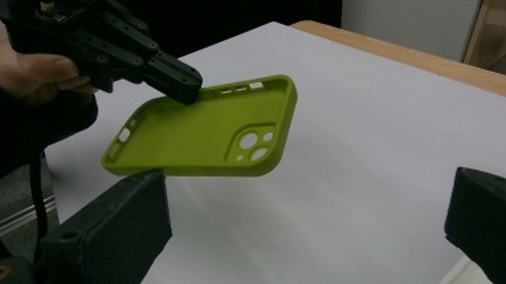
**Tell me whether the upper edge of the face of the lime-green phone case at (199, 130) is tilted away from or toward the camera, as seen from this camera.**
Away from the camera

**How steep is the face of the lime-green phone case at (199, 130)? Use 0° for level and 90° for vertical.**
17 deg

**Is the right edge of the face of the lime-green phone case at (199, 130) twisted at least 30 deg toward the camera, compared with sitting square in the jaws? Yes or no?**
No

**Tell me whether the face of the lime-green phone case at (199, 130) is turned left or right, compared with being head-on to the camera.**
Left

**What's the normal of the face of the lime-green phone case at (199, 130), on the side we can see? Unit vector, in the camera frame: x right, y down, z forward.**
(-0.43, -0.63, -0.65)

